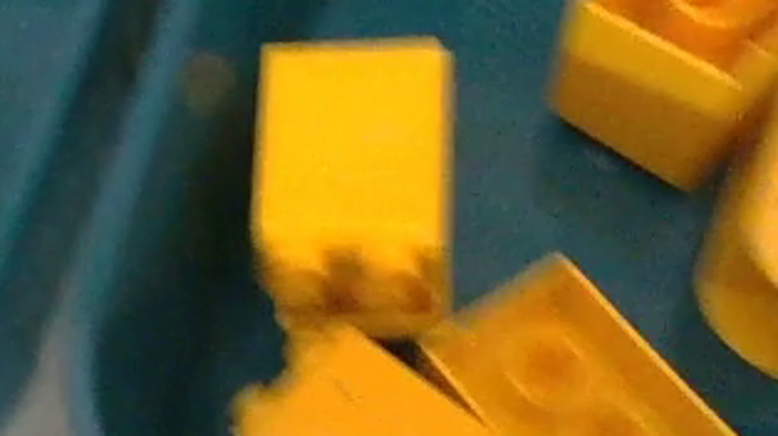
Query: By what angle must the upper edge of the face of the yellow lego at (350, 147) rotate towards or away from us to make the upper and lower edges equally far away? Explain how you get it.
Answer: Normal (right, down, forward): x=0.08, y=-0.37, z=-0.92
Result: turn it towards us by 26°
